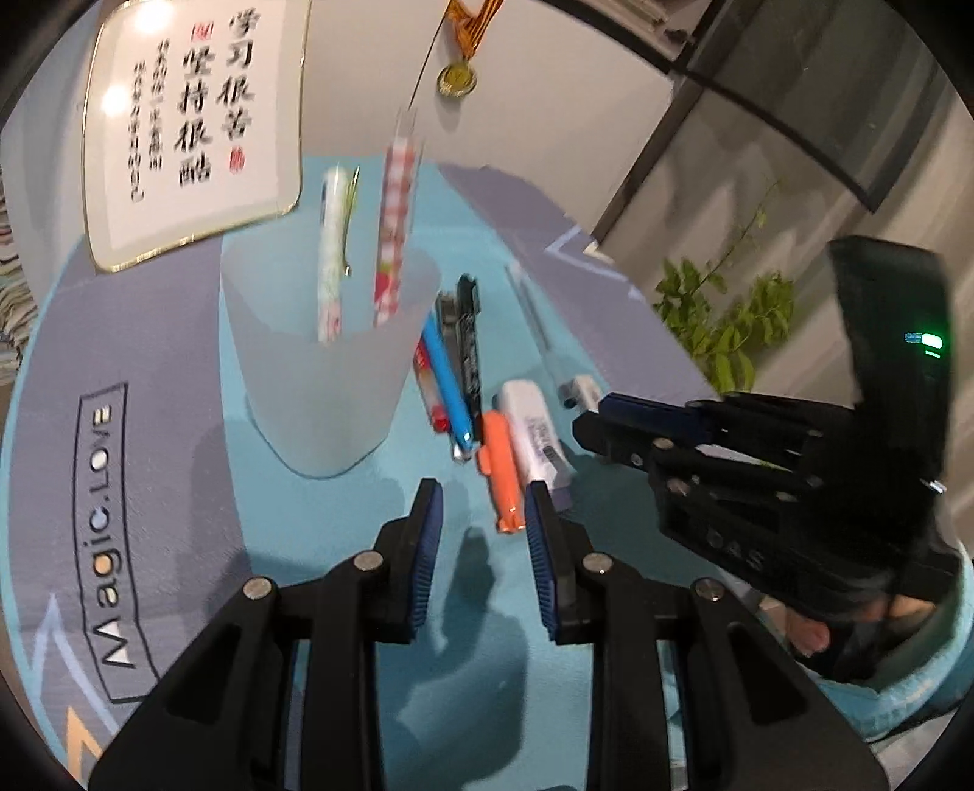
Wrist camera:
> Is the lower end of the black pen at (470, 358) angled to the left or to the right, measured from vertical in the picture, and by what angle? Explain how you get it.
Ends: lower (476, 441); upper (464, 274)
Result: 4° to the right
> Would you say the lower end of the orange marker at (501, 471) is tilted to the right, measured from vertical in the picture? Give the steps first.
Ends: lower (514, 532); upper (488, 411)
Result: Yep
